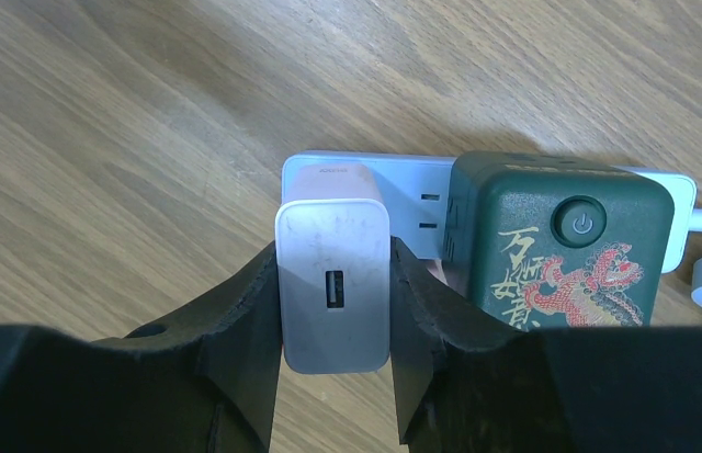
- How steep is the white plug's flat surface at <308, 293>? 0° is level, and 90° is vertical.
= 7 degrees
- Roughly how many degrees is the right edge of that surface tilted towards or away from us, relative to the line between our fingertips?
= away from us by 2 degrees
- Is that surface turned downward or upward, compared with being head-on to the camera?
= downward
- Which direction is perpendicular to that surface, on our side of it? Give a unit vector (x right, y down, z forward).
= [0.03, 0.24, -0.97]
